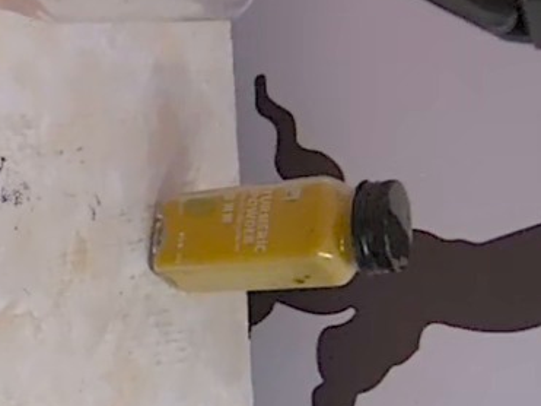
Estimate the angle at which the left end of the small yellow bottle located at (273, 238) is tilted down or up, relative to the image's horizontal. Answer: 8° down
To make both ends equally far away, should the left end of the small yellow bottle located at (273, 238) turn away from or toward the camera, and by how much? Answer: Turn it 19° toward the camera
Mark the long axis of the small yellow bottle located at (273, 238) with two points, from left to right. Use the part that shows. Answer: (151, 256) and (412, 218)
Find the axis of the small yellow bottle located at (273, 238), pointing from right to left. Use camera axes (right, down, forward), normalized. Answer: (-0.94, 0.14, 0.32)
